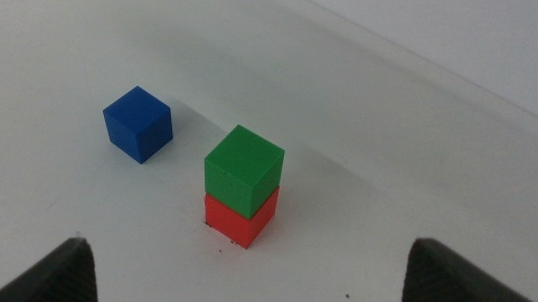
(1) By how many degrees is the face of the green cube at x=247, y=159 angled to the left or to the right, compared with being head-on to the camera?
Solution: 4° to the right
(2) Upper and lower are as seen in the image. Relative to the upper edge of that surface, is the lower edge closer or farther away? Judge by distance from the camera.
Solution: closer
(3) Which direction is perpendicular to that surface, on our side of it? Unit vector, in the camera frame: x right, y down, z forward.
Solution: x=0.09, y=-0.58, z=-0.81
